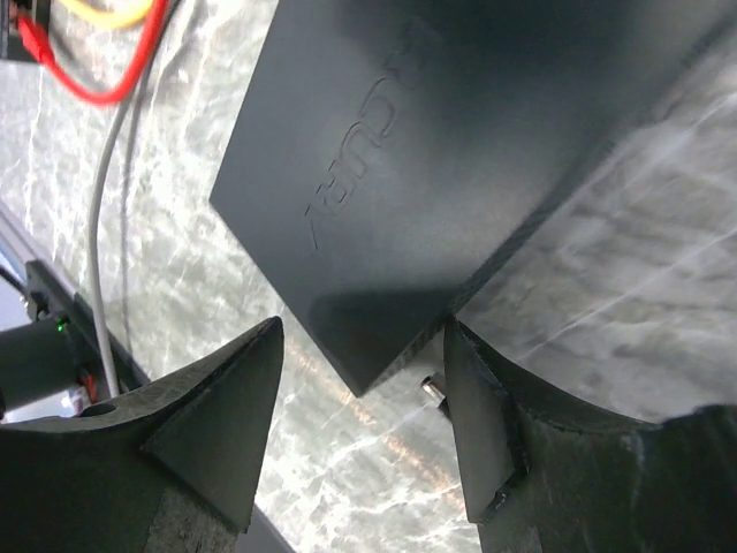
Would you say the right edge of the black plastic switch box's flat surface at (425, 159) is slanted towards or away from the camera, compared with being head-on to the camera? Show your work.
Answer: Normal (right, down, forward): (-0.62, 0.25, -0.74)
Result: Towards
